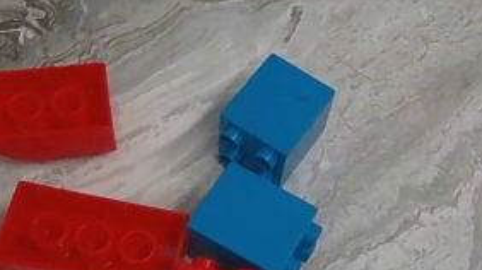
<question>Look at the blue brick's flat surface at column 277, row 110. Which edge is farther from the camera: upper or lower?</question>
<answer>the upper edge</answer>
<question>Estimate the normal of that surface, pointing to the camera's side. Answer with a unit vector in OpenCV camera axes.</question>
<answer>(0.07, -0.50, -0.86)</answer>
